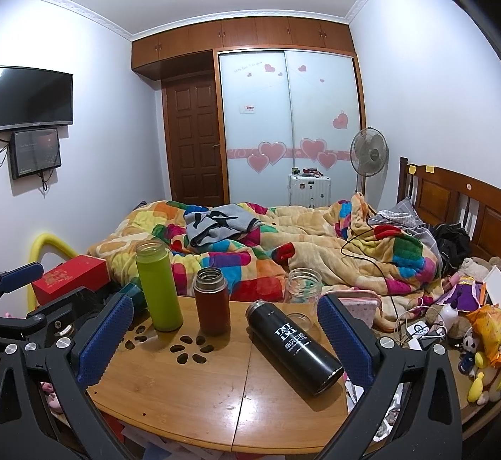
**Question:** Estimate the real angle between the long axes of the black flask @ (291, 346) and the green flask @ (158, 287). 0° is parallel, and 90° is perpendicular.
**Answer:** 87 degrees

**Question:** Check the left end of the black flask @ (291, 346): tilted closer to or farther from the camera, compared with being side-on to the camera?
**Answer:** farther

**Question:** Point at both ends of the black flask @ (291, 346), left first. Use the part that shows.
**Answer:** (249, 305) and (332, 385)

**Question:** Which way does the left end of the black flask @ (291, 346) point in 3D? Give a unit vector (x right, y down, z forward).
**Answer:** [-0.54, -0.28, 0.79]

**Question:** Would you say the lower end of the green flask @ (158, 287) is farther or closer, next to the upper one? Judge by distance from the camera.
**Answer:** farther

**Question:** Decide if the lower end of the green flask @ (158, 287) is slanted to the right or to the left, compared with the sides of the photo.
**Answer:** right

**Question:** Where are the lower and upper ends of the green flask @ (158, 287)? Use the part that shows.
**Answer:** (172, 331) and (147, 242)

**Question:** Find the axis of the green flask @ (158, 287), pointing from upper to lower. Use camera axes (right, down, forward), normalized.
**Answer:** [0.06, 0.95, 0.31]

